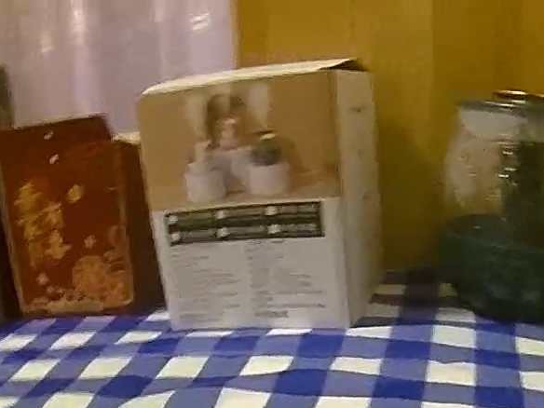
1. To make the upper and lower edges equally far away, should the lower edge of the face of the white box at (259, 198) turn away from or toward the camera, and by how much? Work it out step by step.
Normal (right, down, forward): [-0.30, 0.17, -0.94]
Result: turn it 10 degrees toward the camera
